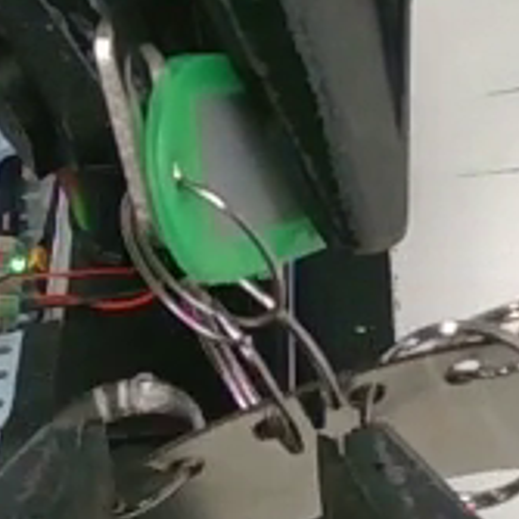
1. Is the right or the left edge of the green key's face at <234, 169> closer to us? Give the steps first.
Normal (right, down, forward): x=0.84, y=0.02, z=-0.54
Result: the left edge
